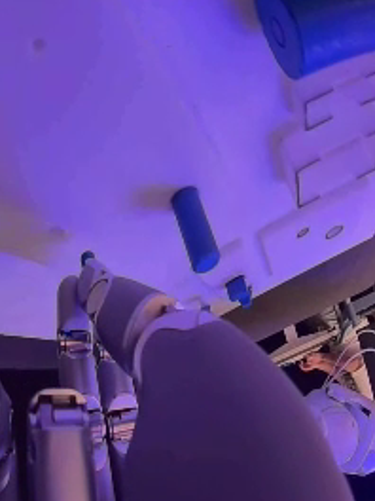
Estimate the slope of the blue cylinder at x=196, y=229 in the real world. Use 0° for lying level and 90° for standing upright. 84 deg
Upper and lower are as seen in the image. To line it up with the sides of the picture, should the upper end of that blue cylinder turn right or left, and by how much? Turn it 20 deg right
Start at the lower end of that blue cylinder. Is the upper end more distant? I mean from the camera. Yes
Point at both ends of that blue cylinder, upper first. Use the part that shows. x=181, y=189 and x=210, y=269
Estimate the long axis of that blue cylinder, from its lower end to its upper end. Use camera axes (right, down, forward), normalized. [-0.32, -0.79, 0.52]
